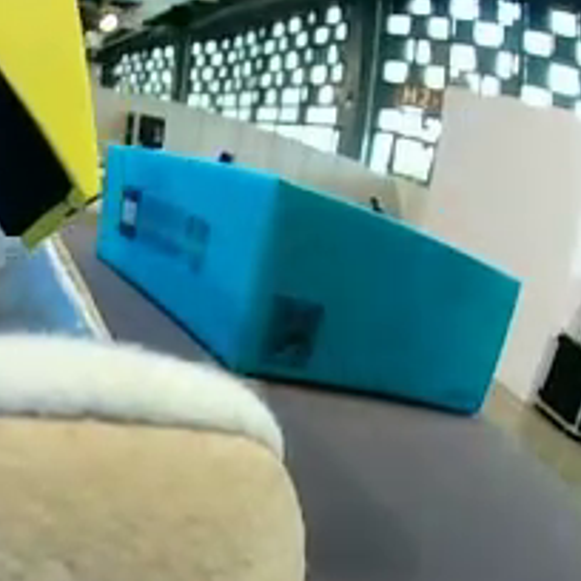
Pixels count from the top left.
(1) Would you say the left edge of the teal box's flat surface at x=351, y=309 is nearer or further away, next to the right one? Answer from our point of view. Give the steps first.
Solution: Normal (right, down, forward): [0.53, 0.29, -0.80]
Result: nearer
